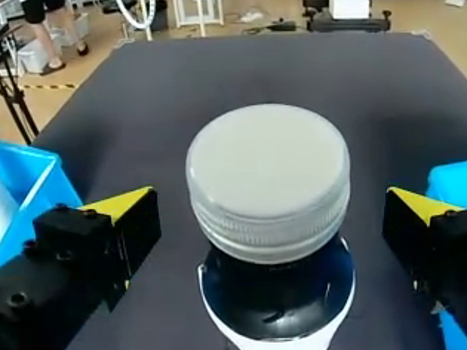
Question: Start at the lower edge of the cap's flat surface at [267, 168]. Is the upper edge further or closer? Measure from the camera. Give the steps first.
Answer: Normal (right, down, forward): [-0.14, -0.49, -0.86]
Result: further

